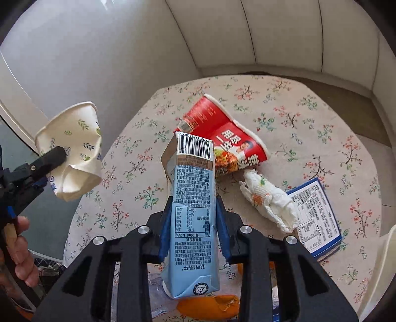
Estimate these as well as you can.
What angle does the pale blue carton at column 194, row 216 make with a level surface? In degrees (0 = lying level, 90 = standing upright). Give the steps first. Ends: upper column 194, row 132; lower column 195, row 298
Axis, lower to upper (right, down, forward): [-0.01, -0.92, 0.40]
Up: [-0.31, -0.52, -0.80]
Result: 9 degrees
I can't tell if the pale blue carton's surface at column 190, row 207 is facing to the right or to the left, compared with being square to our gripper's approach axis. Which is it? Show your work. Normal (right, down, forward): [0.34, -0.37, -0.87]
Fingers: [-0.02, -0.24, 0.97]
Result: right
